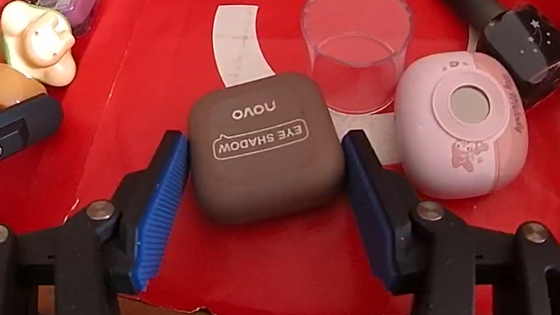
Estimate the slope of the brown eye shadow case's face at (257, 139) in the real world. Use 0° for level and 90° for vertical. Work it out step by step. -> Normal (right, down, forward): x=-0.13, y=-0.47, z=-0.88
Up: x=-0.12, y=-0.36, z=-0.92
Result: 7 deg.
